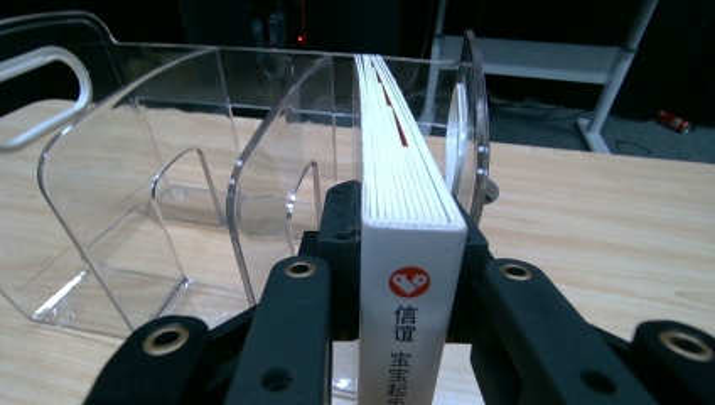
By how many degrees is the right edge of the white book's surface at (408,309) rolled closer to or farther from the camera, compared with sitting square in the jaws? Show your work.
Normal (right, down, forward): (0.02, 0.45, -0.89)
Line between the fingertips: (1.00, 0.01, 0.01)
Result: Farther from the camera by 1°
